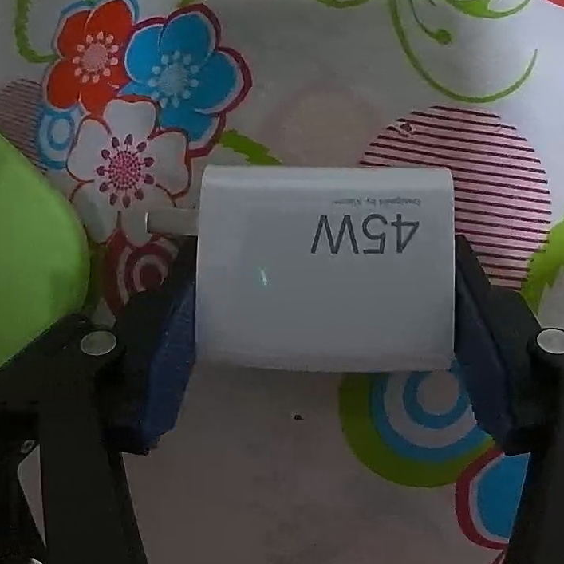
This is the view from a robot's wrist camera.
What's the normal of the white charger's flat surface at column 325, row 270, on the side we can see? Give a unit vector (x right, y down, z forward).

x=-0.12, y=0.05, z=-0.99

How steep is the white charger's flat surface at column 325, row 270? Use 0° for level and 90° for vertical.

0 degrees

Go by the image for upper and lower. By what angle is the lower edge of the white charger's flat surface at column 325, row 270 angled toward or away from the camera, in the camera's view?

2 degrees away

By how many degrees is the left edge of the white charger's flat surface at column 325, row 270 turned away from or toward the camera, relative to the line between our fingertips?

2 degrees away

